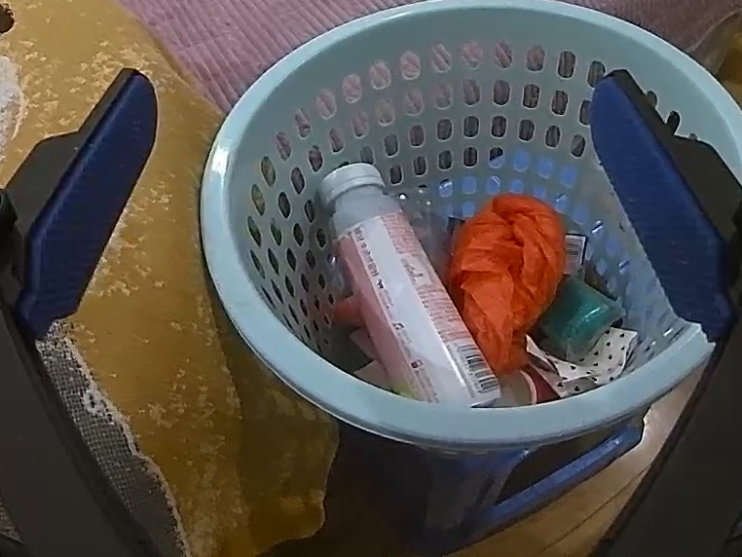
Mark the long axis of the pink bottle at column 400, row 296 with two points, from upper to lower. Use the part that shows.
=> column 338, row 168 and column 467, row 419
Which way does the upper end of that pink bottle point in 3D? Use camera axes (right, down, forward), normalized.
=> [-0.37, -0.84, 0.39]
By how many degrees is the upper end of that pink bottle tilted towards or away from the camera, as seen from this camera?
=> 21° away.
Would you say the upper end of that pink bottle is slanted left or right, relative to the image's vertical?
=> Left.
